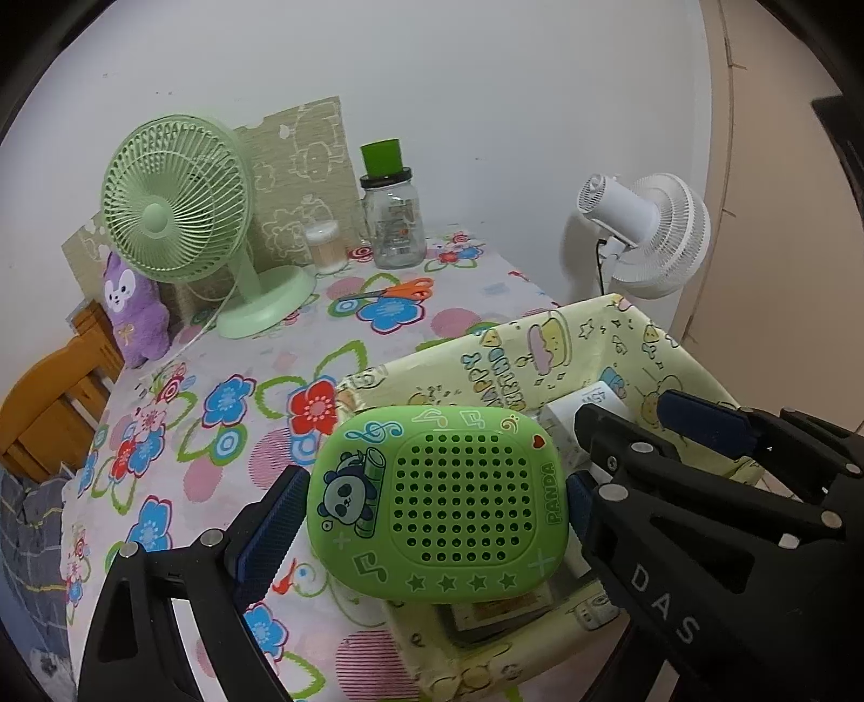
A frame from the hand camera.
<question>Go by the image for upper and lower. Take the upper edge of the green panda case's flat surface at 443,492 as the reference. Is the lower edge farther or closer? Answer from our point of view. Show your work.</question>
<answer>Normal (right, down, forward): (0.00, -0.66, -0.75)
Result: closer</answer>
